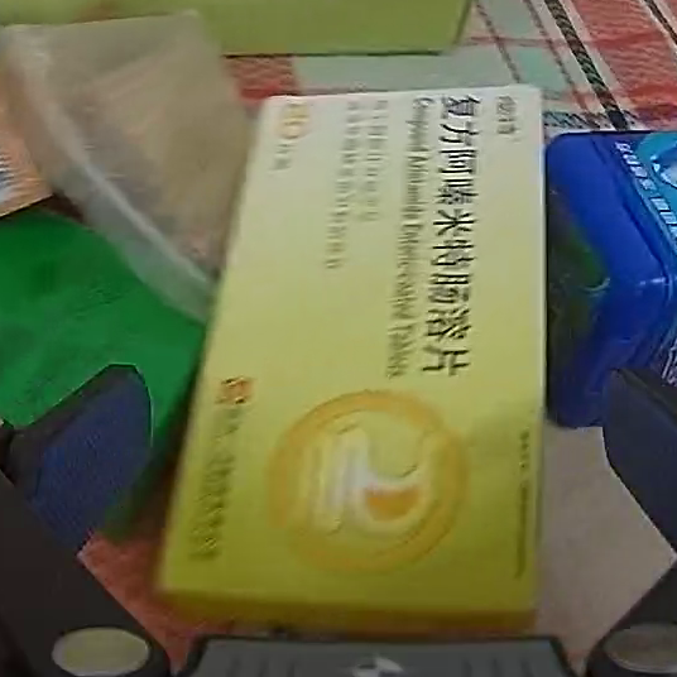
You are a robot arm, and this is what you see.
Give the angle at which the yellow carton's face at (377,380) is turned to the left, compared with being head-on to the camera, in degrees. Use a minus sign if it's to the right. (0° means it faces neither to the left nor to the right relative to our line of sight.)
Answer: 10
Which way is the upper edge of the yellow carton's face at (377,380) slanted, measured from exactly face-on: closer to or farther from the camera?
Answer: Farther from the camera.
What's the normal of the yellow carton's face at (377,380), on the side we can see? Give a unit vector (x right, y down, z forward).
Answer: x=-0.19, y=-0.49, z=-0.85
